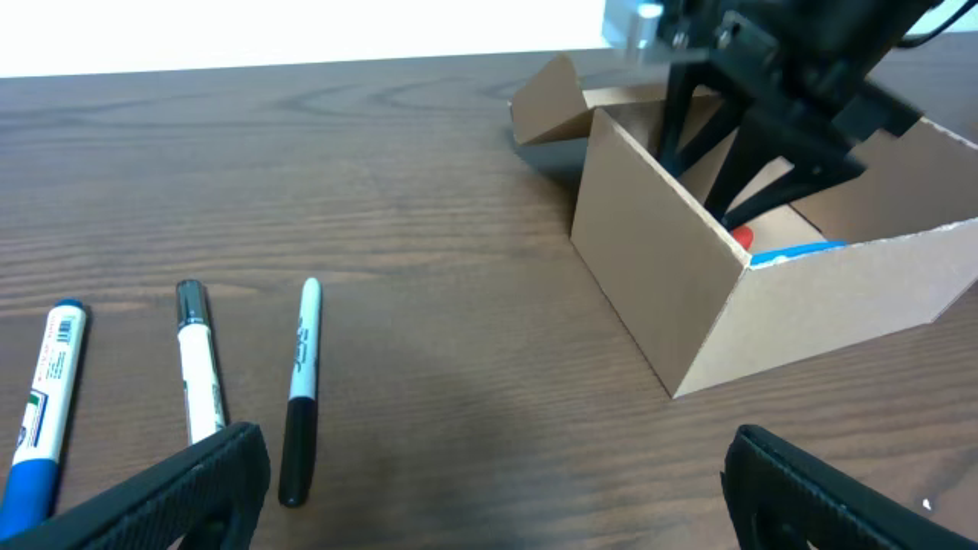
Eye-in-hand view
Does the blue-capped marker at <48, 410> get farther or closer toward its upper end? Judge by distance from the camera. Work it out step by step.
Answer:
Ends: upper <68, 298>; lower <23, 536>
Axis, lower to upper (right, down, forward): (-0.40, -0.68, 0.62)
Result: farther
